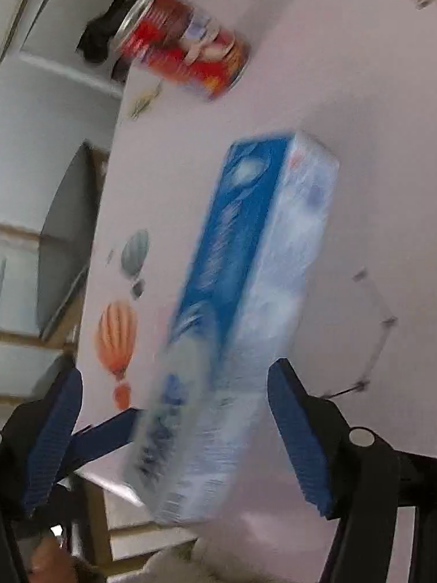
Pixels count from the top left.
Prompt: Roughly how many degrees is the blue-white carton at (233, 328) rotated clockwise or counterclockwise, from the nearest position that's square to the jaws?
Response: Clockwise by 19 deg.

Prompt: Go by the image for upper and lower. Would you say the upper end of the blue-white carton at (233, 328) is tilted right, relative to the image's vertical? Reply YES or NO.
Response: YES

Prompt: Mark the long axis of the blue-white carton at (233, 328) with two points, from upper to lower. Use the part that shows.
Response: (294, 130) and (155, 520)

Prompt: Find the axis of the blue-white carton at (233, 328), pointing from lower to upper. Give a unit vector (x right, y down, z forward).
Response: (0.32, -0.95, -0.04)

